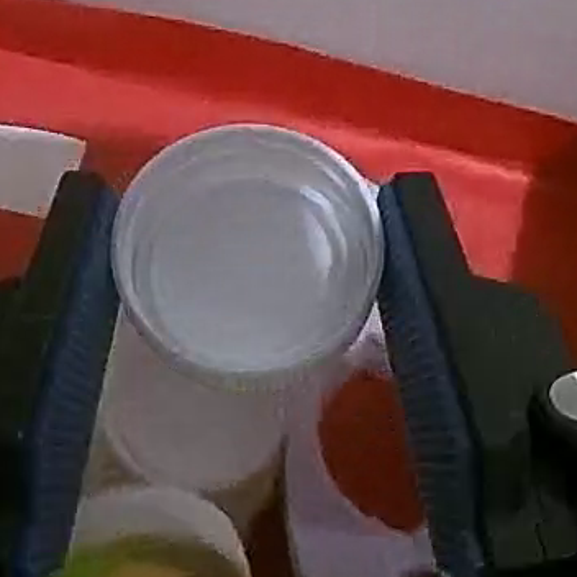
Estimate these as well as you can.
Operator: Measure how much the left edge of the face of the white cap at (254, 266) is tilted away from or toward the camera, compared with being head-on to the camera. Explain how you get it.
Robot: Normal (right, down, forward): (-0.01, -0.31, -0.95)
Result: Away from the camera by 3 degrees
